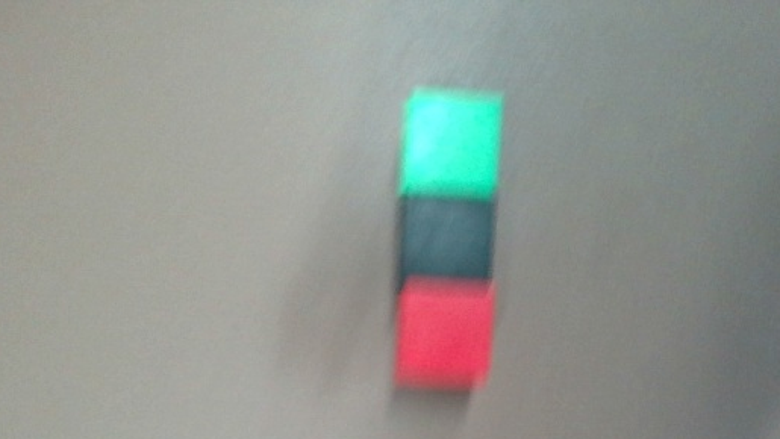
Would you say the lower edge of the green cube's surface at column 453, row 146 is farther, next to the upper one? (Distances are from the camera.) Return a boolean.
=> false
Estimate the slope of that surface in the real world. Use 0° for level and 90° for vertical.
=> 2 degrees
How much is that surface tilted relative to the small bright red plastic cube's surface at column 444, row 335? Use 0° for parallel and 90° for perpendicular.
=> 2 degrees
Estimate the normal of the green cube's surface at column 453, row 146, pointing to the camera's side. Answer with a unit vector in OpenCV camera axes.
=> x=-0.04, y=-0.16, z=-0.99
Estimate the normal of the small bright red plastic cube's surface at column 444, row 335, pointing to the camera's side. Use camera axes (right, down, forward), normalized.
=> x=-0.03, y=-0.13, z=-0.99
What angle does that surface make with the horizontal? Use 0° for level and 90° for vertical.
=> 3 degrees
